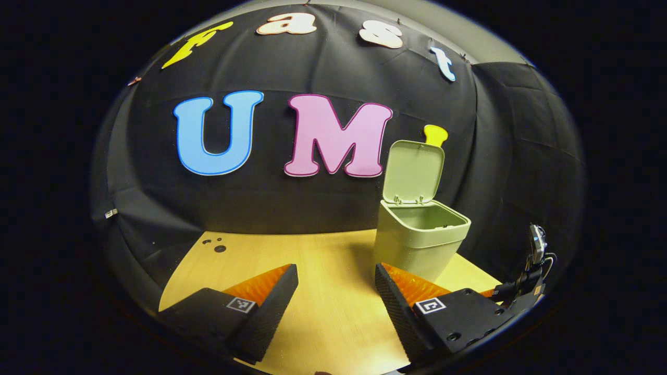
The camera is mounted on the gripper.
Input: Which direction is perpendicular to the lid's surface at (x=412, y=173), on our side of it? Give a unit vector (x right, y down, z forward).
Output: (0.05, 0.24, -0.97)
